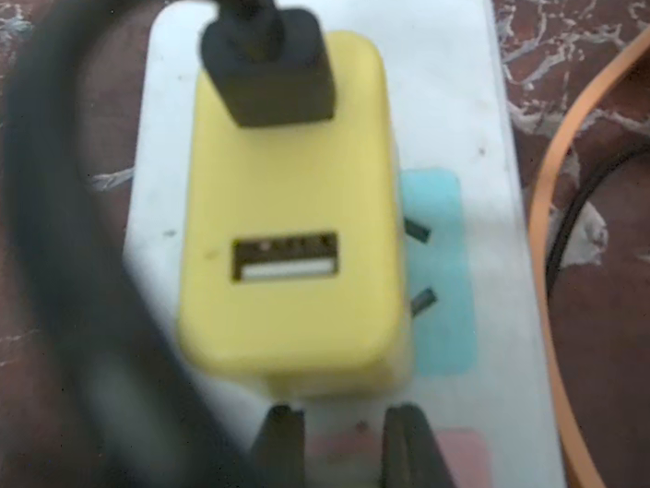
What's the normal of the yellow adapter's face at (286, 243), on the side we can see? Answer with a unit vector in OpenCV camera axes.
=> (-0.12, -0.20, -0.97)
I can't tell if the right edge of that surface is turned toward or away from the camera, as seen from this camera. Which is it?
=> Toward the camera
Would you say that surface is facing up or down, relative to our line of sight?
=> Up
